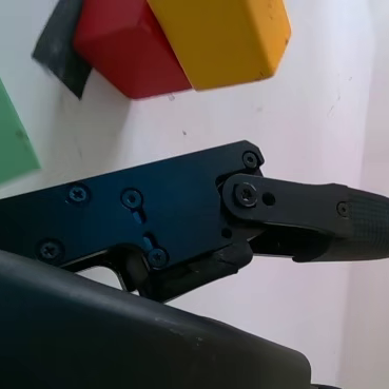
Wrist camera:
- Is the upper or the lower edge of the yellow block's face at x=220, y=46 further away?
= lower
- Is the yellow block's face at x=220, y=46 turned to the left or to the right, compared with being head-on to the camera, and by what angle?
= 18° left
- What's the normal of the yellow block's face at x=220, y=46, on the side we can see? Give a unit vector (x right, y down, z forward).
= [-0.30, 0.71, -0.64]
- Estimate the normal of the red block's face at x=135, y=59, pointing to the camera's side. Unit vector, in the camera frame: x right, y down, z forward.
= [-0.23, 0.90, -0.38]
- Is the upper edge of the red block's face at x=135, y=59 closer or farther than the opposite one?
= closer
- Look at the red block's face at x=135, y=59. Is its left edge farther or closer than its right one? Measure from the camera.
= farther
